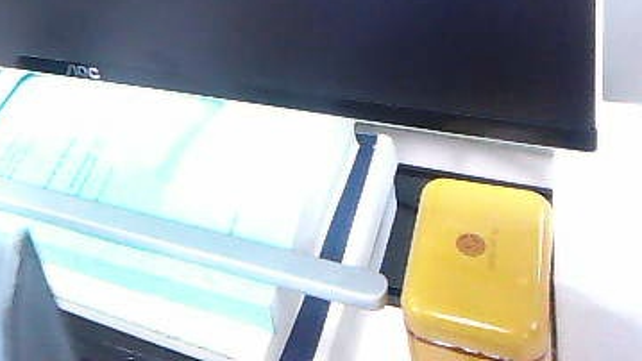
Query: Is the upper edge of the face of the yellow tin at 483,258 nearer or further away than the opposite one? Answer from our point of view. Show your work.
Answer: Normal (right, down, forward): [-0.12, -0.61, -0.78]
Result: further away
